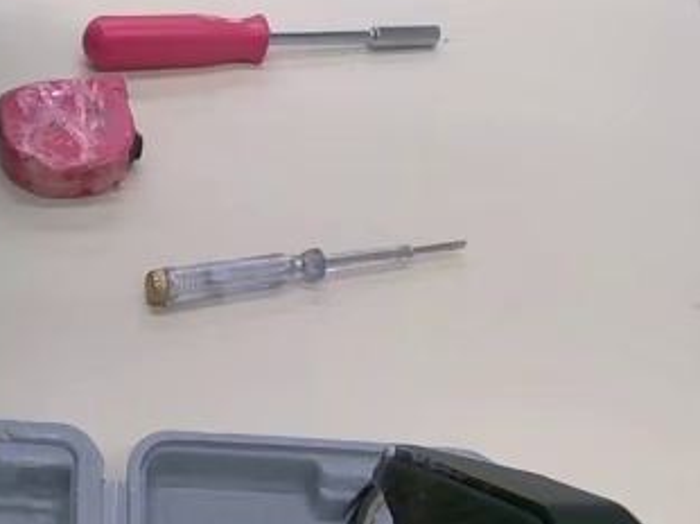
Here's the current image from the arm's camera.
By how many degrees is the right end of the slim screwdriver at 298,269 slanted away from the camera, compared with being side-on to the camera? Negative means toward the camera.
28

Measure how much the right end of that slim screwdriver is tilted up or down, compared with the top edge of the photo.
8 deg up

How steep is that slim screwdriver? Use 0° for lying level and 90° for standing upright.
2 deg

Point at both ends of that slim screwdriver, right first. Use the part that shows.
466,246 and 145,290

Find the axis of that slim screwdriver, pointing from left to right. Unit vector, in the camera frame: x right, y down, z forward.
[0.85, -0.10, 0.51]

